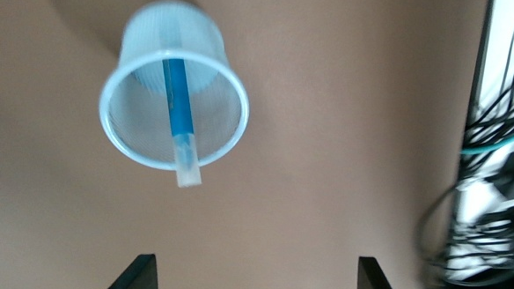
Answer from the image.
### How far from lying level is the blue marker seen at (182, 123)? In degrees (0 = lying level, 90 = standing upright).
48 degrees

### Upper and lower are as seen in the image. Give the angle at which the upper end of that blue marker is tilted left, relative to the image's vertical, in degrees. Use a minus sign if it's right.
7

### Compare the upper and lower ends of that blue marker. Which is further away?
upper

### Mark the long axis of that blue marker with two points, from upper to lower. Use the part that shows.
(174, 59) and (189, 186)

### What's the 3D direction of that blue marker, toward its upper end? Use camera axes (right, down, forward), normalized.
(-0.15, -0.98, 0.14)

